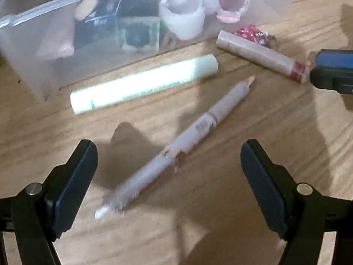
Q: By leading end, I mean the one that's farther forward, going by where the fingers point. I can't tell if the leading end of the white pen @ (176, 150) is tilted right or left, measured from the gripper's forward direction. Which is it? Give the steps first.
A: Ends: right (254, 76); left (93, 216)
Axis, left to right (right, down, forward): x=0.73, y=-0.63, z=0.25
Fingers: x=-0.04, y=-0.46, z=0.88
Result: Right
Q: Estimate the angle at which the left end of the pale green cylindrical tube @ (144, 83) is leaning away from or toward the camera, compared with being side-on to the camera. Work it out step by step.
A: Ends: left (71, 105); right (217, 62)
Axis, right to left (right, down, forward): x=-0.93, y=0.32, z=-0.17
Result: 7 degrees toward the camera
